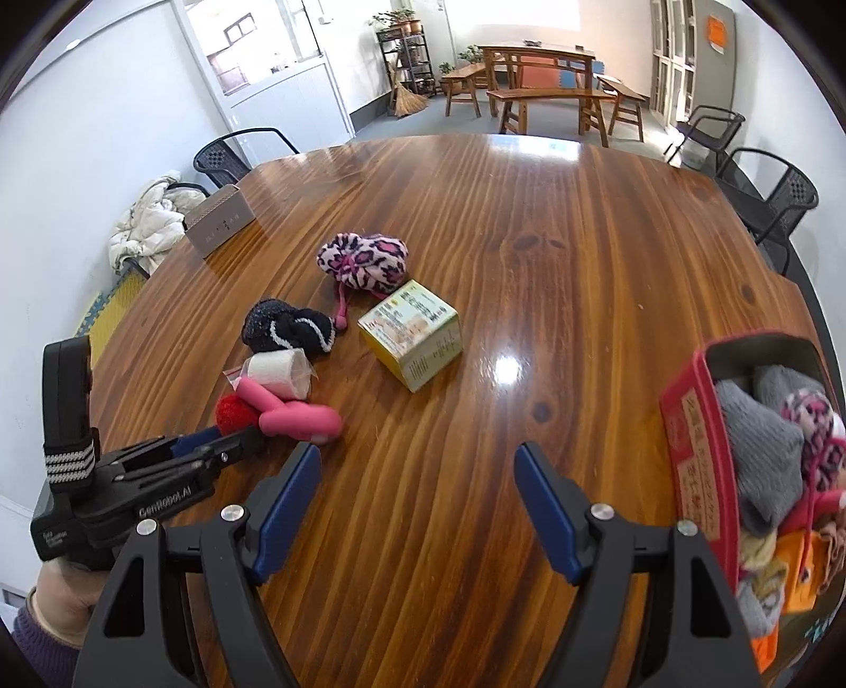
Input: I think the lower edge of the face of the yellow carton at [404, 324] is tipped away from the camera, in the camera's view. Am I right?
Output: no
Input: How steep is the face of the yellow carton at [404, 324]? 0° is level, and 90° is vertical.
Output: 1 degree
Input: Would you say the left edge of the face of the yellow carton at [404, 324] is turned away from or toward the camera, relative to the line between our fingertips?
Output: away
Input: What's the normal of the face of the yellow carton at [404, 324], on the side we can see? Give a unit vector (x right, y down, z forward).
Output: [-0.16, -0.55, -0.82]
